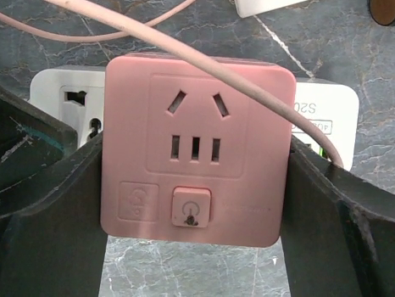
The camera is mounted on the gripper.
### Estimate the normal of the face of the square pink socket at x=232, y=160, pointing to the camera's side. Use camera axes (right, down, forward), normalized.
(-0.02, 0.24, -0.97)

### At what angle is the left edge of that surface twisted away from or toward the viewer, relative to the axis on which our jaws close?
1 deg away

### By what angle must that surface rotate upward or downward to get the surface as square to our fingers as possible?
turn it 46 deg down

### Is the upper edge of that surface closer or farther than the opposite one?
closer

